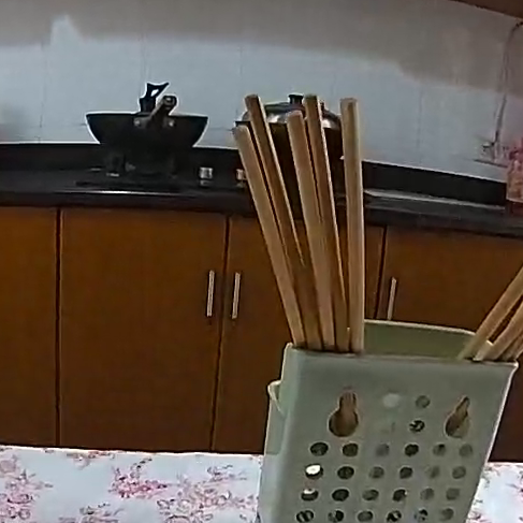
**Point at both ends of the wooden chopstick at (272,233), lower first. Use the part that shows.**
(301,345) and (240,122)

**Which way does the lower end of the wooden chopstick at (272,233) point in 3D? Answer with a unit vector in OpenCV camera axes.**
x=0.23, y=0.83, z=0.51

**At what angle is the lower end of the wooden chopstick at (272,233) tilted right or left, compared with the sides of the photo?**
15 deg right

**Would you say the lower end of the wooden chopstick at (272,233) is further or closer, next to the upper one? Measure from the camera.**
Further

